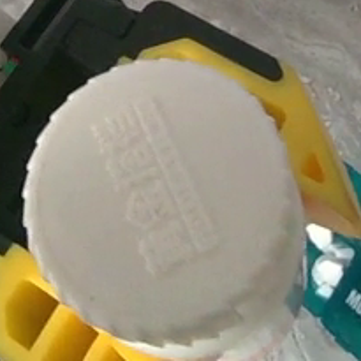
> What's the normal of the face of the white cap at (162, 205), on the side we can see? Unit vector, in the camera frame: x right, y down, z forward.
(-0.03, -0.28, -0.96)
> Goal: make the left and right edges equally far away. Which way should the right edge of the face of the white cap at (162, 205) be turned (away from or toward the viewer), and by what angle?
Turn it away from the viewer by 3 deg.
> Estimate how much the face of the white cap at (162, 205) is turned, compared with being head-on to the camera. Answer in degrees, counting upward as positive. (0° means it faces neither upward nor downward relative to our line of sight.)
14
